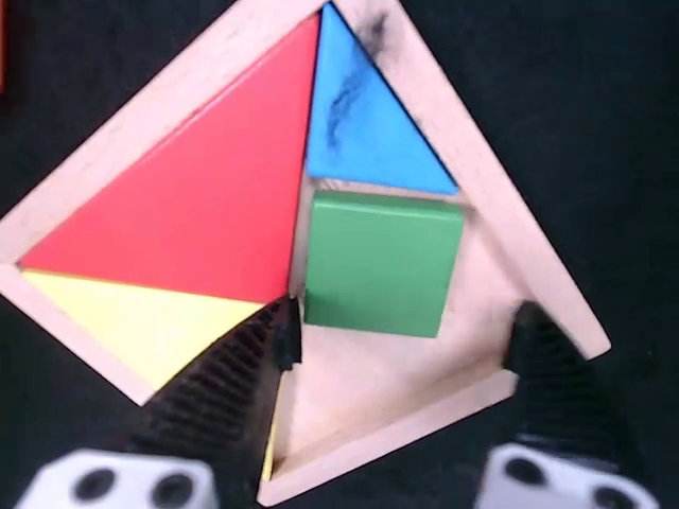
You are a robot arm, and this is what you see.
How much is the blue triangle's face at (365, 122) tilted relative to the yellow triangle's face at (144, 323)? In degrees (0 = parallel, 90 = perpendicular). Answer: 3 degrees.
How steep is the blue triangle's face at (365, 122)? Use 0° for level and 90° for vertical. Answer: 3 degrees.
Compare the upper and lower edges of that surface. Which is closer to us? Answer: Upper.
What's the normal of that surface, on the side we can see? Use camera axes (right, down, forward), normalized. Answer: (-0.03, 0.42, -0.91)
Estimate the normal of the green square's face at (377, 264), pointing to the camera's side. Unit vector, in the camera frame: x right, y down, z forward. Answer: (-0.02, 0.48, -0.88)
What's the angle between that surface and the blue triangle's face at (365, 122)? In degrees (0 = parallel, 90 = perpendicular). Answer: 4 degrees.
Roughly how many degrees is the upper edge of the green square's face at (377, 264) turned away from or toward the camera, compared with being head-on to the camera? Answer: 30 degrees toward.
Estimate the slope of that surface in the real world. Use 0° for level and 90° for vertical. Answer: 1 degree.
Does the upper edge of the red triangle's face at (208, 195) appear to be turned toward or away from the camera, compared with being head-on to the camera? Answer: Toward.
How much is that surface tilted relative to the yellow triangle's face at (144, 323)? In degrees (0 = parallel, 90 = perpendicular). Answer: 1 degree.
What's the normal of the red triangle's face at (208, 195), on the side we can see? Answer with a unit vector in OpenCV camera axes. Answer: (-0.01, 0.48, -0.88)
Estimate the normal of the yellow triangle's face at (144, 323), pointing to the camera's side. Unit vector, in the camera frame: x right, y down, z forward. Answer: (-0.01, 0.47, -0.88)
